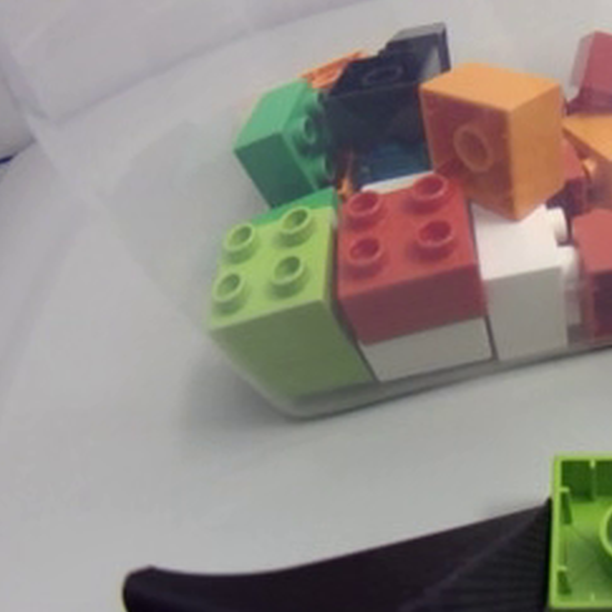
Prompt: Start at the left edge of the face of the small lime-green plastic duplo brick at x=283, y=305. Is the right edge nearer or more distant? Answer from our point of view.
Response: nearer

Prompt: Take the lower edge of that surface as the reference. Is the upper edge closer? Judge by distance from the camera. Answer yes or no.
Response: yes

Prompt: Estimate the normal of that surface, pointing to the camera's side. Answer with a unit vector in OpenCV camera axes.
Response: (-0.10, 0.75, -0.65)

